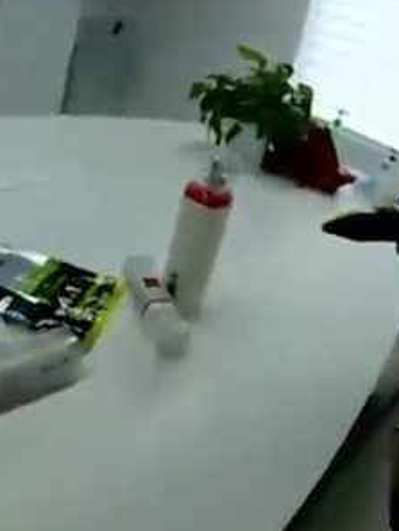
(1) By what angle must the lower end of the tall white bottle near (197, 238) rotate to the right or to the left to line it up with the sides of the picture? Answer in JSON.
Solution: {"turn": "right", "degrees": 14}
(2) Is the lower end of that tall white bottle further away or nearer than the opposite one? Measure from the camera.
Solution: further away
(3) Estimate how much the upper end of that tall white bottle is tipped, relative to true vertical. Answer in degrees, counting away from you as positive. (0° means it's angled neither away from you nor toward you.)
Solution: 4
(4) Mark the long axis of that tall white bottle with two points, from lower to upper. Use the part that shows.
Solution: (177, 318) and (215, 159)
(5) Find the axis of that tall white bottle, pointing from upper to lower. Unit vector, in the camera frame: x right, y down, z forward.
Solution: (-0.22, 0.88, 0.41)
